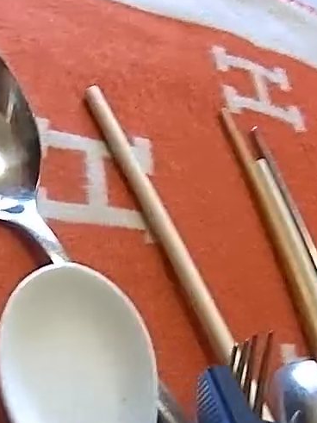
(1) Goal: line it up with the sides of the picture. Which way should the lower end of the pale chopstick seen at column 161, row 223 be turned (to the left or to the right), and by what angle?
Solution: turn it 28 deg to the left
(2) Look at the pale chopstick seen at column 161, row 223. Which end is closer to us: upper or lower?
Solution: the lower end
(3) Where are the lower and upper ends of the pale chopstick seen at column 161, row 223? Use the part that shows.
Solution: column 231, row 361 and column 87, row 88
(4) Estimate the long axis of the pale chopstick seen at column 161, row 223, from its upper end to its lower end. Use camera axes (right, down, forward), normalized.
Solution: [0.44, 0.82, -0.36]
